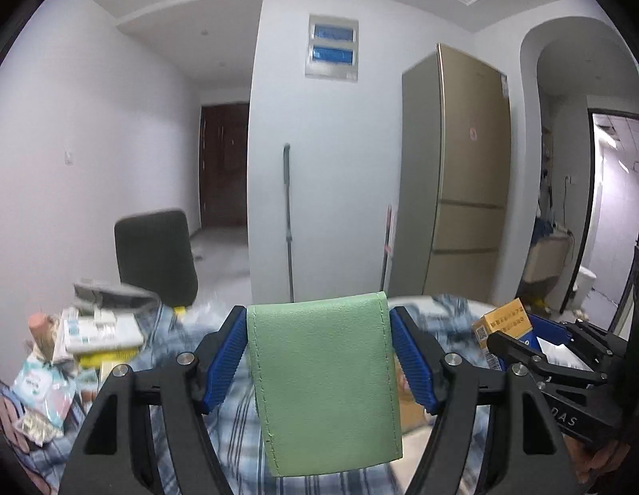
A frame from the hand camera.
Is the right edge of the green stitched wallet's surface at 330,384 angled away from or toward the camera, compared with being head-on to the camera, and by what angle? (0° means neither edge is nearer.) Away by 2 degrees.
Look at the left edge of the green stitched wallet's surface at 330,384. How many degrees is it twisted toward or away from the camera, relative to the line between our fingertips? Away by 1 degree.
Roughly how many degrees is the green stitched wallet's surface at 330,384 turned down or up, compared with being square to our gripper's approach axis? Up by 41 degrees.
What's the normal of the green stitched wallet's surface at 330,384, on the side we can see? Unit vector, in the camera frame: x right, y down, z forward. x=-0.01, y=-0.43, z=-0.90
